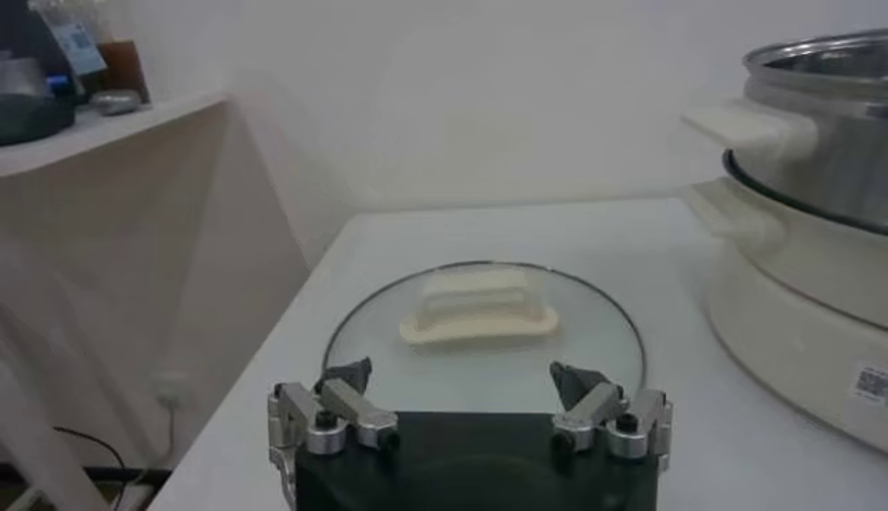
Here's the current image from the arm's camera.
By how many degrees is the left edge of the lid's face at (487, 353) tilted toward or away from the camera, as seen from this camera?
5 degrees away from the camera
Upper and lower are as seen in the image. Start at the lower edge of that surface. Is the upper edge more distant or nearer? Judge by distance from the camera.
More distant
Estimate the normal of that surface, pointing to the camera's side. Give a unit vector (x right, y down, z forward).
(-0.11, -0.85, -0.52)
